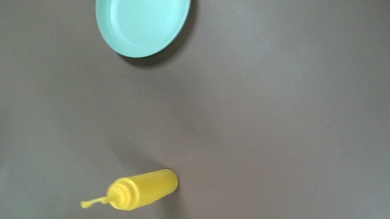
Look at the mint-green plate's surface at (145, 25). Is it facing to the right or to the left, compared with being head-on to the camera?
Left.
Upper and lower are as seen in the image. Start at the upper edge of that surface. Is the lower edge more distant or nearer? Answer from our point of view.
Nearer.
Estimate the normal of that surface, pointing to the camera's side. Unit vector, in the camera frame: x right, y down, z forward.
[-0.37, -0.14, -0.92]
